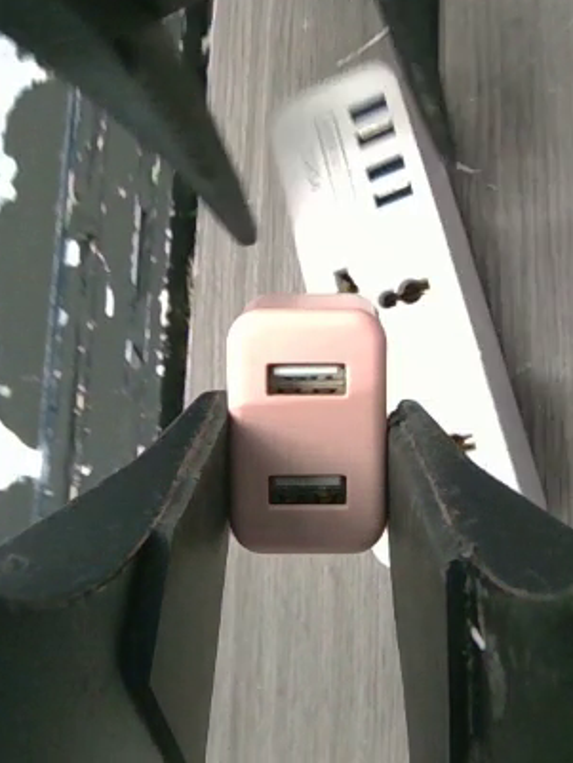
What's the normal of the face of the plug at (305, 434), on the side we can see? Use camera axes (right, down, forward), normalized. (-0.07, 0.17, -0.98)
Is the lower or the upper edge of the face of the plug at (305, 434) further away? lower
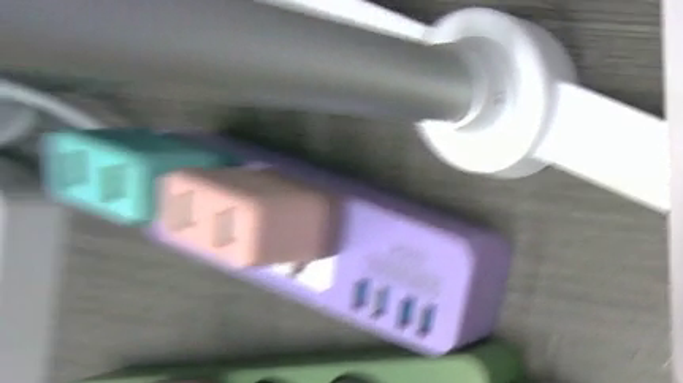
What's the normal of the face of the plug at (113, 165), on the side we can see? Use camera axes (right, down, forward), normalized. (-0.60, 0.08, -0.79)
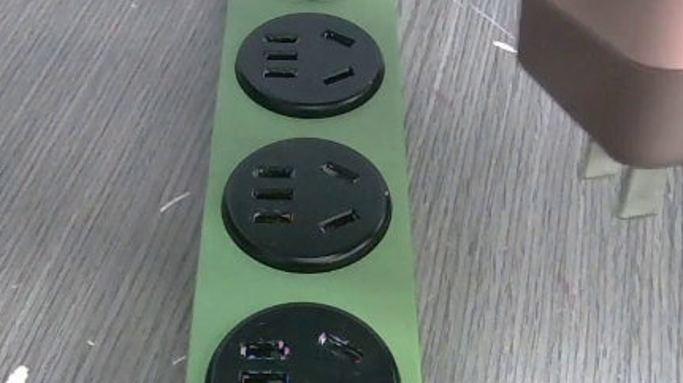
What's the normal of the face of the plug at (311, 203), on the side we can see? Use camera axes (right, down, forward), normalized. (0.08, -0.67, -0.73)
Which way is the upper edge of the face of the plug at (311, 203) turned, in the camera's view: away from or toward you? away
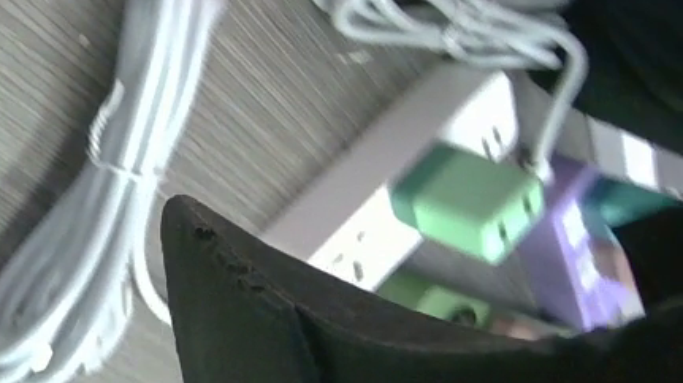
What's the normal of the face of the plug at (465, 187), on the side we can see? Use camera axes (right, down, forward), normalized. (-0.14, -0.70, -0.71)
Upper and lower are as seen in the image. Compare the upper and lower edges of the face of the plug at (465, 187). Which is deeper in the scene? upper
